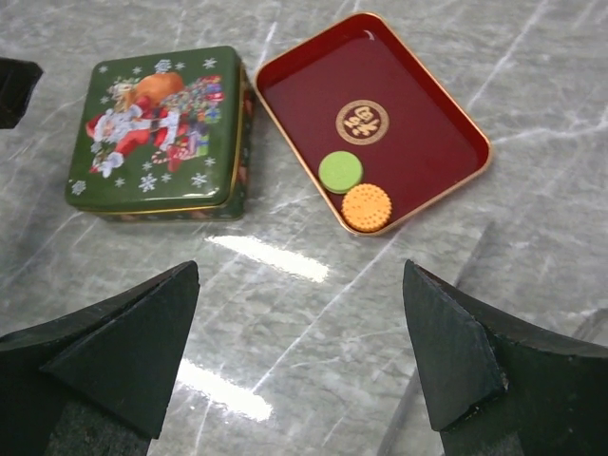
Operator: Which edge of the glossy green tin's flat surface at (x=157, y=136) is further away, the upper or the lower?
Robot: the upper edge
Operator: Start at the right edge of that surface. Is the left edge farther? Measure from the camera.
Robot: yes
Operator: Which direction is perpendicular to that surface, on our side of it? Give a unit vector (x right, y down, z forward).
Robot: [-0.19, -0.25, -0.95]
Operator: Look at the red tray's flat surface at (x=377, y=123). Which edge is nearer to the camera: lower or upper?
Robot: the lower edge
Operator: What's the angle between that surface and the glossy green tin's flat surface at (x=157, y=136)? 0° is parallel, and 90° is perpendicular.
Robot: 3 degrees
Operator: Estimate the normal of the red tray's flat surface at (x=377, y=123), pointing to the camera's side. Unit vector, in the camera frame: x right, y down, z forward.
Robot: [-0.15, -0.29, -0.94]
